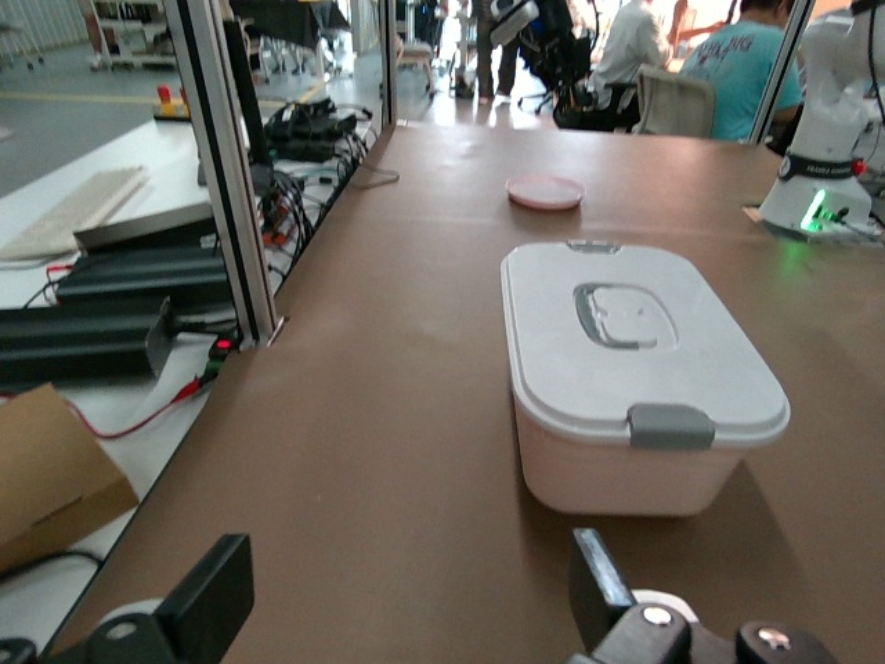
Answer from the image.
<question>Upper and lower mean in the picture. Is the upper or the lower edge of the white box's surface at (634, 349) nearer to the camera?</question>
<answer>lower</answer>
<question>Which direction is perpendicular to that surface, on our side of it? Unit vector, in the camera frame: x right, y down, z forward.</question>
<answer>x=0.02, y=-0.82, z=-0.57</answer>
